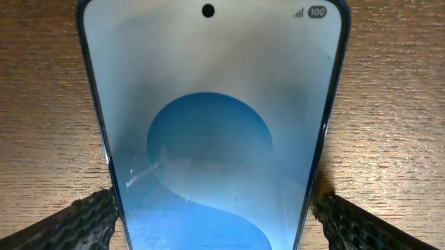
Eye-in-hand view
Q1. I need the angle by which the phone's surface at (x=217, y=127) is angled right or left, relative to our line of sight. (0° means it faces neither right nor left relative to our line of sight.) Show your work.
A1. Normal (right, down, forward): (-0.03, 0.39, -0.92)
Result: 3° left

